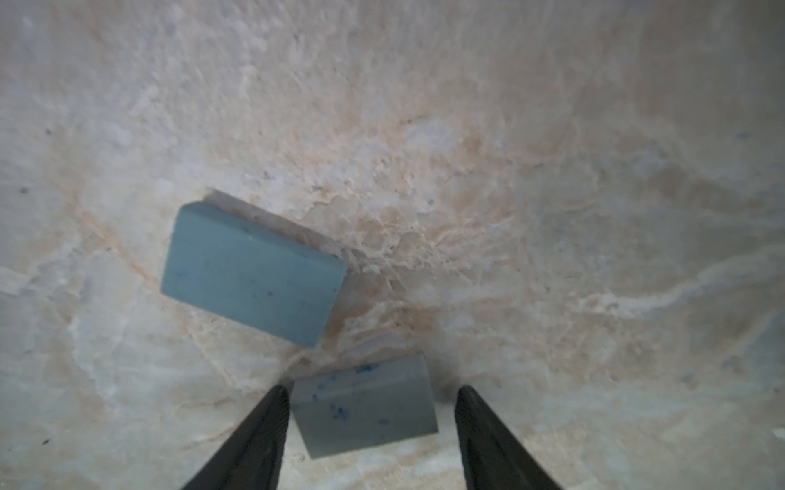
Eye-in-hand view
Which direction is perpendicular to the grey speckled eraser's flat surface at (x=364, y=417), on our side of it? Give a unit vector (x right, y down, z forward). (0.08, 0.26, -0.96)
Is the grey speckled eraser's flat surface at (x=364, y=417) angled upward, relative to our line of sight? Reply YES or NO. NO
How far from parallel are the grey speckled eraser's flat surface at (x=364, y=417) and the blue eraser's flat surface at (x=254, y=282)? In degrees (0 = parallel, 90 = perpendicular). 2 deg.
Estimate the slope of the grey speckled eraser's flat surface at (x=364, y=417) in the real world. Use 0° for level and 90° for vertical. 3 deg.
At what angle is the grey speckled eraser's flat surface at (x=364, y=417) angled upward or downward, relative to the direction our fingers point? Up by 11 deg.
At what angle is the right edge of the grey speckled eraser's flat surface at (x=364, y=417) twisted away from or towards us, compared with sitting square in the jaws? Away by 2 deg.
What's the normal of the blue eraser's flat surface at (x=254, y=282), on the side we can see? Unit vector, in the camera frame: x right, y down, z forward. (0.09, 0.29, -0.95)
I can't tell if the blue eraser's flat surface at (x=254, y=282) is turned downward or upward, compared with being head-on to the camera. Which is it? Down.
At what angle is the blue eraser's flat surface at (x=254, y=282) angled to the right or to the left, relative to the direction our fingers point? Right by 2 deg.
